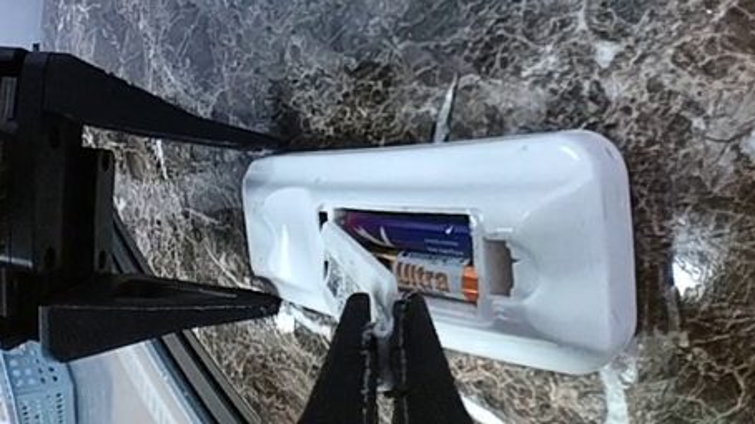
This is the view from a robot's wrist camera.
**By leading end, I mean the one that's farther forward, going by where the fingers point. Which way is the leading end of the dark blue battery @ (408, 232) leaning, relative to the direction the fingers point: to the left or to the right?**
Left

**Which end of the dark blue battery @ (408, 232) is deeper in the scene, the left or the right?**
The left end

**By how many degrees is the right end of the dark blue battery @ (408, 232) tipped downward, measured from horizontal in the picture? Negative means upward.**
5

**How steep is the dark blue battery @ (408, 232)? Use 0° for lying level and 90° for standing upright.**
1 deg

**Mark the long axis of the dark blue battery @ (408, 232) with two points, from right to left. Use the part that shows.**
(473, 237) and (342, 225)

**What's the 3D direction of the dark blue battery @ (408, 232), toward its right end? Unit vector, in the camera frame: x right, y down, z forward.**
[0.65, 0.04, -0.76]

